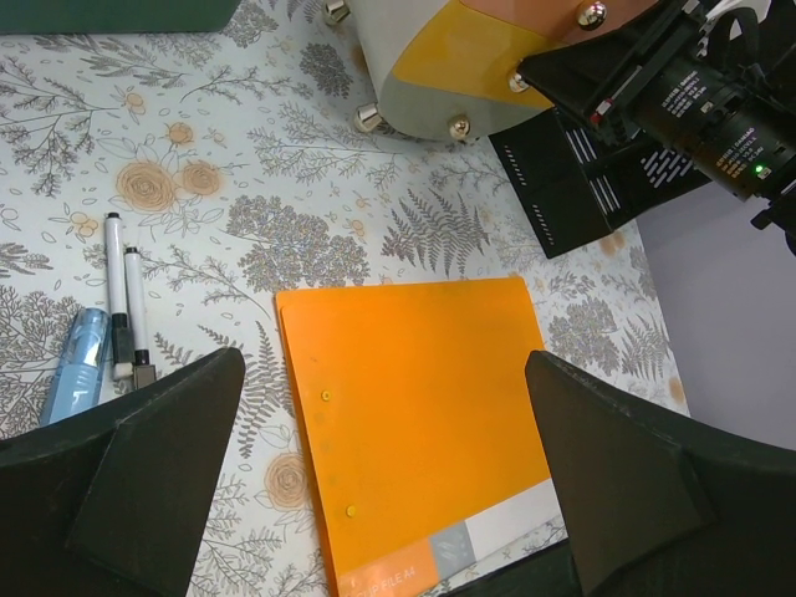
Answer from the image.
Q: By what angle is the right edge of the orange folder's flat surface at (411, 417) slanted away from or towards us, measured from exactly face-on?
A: Away by 37 degrees.
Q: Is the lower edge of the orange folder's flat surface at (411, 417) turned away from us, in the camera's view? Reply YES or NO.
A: NO
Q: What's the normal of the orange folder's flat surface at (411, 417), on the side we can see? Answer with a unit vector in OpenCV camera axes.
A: (0.58, -0.32, -0.75)
